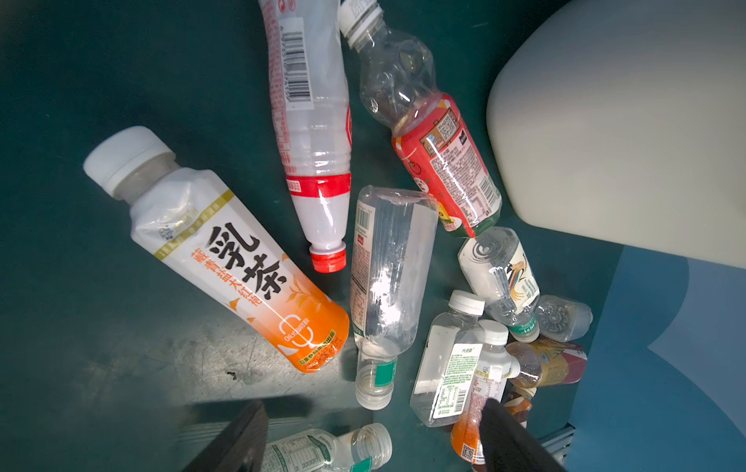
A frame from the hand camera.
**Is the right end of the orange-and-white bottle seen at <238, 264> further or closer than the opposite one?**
further

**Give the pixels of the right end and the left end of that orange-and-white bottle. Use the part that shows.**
<336, 355> and <104, 141>

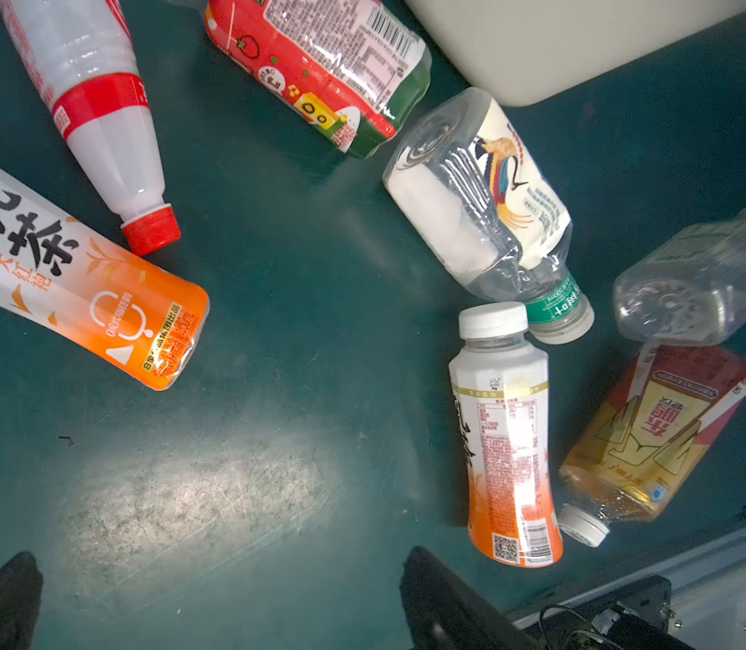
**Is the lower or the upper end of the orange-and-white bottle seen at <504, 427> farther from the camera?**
lower

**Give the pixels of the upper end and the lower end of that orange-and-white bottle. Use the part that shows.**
<493, 303> and <517, 566>

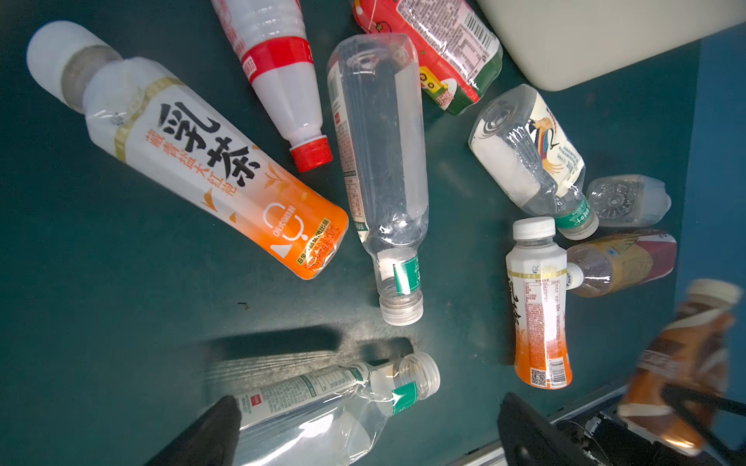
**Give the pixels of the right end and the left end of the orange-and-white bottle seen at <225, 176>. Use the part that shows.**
<334, 253> and <29, 40>

